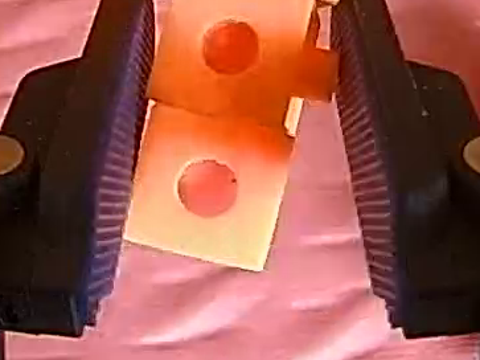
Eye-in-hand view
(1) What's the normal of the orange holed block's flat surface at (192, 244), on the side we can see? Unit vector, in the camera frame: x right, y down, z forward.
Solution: x=0.10, y=0.16, z=-0.98
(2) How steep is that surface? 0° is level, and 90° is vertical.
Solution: 25°
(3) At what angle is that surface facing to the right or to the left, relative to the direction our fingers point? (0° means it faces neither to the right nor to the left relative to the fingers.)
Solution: right by 6°
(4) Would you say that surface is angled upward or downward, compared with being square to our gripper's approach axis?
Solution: up
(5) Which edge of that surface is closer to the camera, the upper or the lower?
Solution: upper
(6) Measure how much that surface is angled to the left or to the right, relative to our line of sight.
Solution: right by 2°
